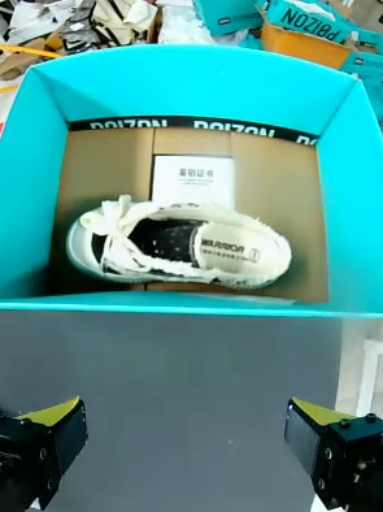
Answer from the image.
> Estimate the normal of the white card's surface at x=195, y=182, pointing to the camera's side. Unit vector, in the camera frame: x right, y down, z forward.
x=0.01, y=-0.15, z=-0.99
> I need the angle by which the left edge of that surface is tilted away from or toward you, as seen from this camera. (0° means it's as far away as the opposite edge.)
Toward me by 1°
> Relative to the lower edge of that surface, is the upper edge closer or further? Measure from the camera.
Further
